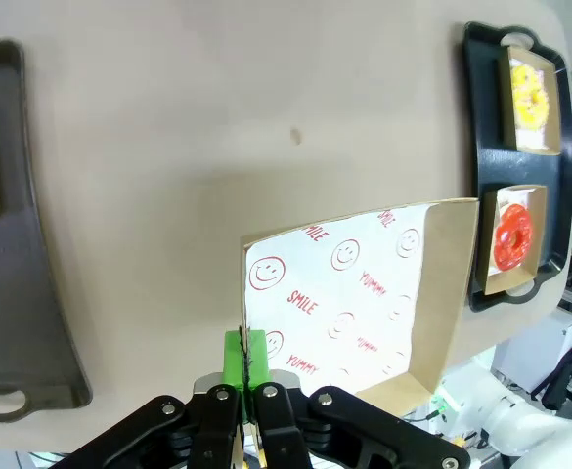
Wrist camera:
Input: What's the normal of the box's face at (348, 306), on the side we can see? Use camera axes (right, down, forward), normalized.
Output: [0.44, 0.28, -0.85]
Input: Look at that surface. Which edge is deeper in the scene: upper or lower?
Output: the lower edge
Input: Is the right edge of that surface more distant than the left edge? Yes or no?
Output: yes
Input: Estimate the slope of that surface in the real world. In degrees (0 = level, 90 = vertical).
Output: 10°
